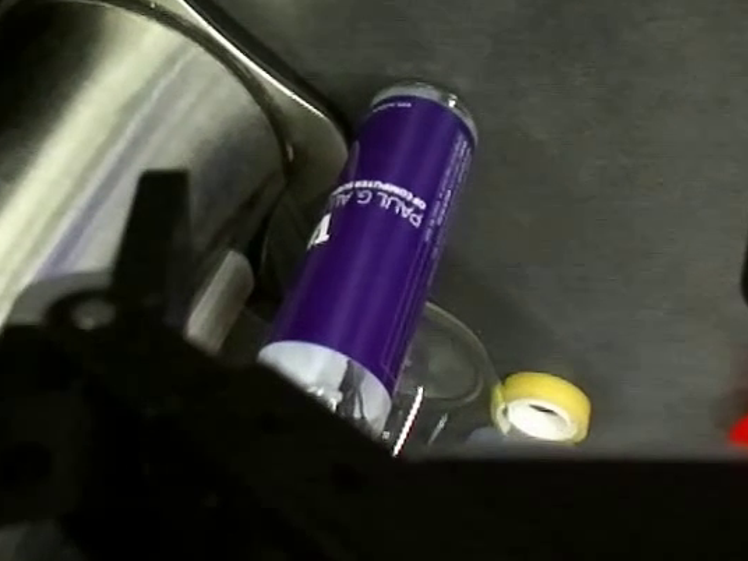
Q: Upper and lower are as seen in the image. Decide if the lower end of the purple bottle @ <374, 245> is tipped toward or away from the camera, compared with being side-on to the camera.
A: Toward the camera.
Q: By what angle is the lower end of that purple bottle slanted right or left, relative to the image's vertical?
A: 21° left.
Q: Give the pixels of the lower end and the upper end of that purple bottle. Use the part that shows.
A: <312, 410> and <434, 86>
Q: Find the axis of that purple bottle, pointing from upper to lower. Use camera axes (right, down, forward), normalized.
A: (-0.29, 0.77, -0.57)
